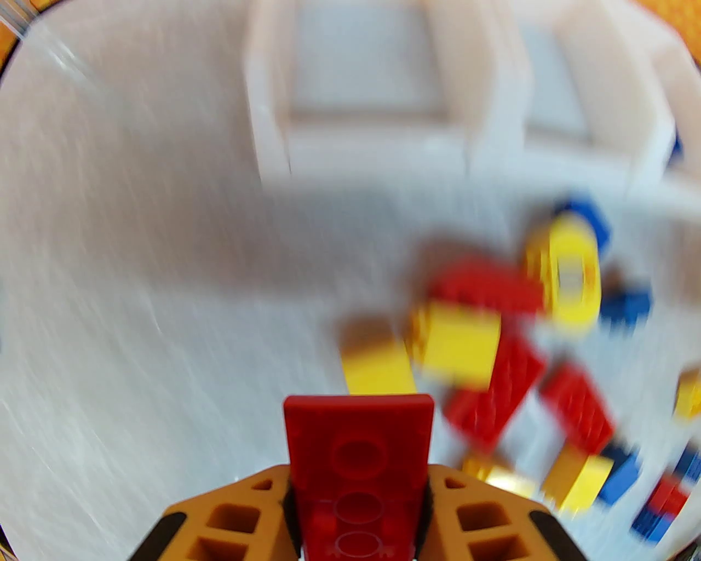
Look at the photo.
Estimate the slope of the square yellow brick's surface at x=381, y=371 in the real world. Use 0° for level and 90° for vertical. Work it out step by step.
Normal (right, down, forward): (0.02, -0.08, -1.00)
Up: (0.04, -0.05, -1.00)
Result: 2 deg.
